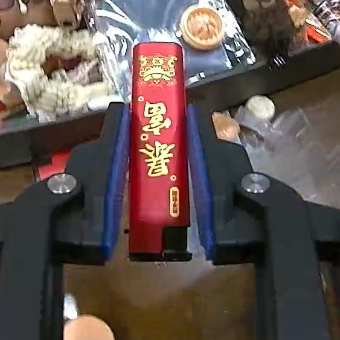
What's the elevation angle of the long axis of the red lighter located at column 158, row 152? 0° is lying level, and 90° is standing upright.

7 degrees

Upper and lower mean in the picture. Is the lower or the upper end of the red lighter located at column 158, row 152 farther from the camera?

Upper

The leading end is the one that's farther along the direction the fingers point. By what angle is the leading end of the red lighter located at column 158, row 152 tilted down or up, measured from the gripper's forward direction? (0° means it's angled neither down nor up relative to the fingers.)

Up by 38 degrees

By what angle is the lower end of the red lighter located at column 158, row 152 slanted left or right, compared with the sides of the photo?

Right by 1 degree

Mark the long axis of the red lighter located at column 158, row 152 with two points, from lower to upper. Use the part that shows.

column 159, row 260 and column 157, row 42

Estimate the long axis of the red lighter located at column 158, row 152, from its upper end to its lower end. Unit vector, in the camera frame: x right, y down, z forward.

[0.02, 0.98, -0.22]

